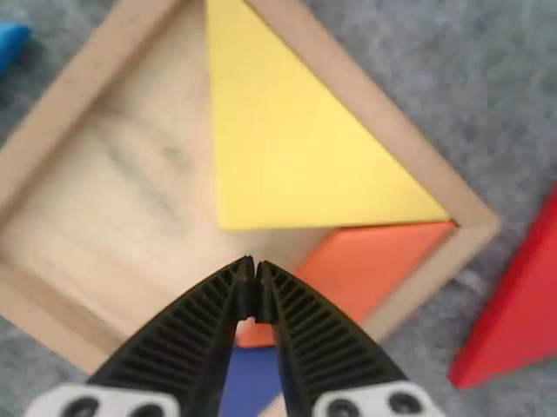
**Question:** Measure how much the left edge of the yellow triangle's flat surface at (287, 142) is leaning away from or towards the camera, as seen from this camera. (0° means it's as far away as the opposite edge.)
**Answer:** towards the camera by 5°

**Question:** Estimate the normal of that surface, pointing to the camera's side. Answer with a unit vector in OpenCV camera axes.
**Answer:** (0.07, 0.23, -0.97)

